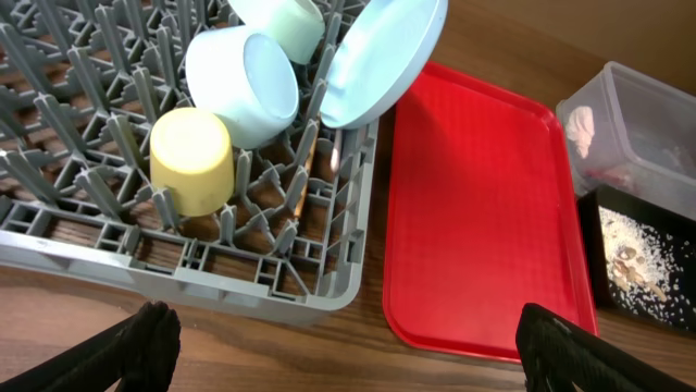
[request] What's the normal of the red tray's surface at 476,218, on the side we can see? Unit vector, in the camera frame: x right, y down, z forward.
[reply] [0.30, -0.38, -0.87]
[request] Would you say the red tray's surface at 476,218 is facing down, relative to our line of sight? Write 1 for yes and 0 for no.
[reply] 0
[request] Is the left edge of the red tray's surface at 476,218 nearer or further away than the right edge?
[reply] Nearer.
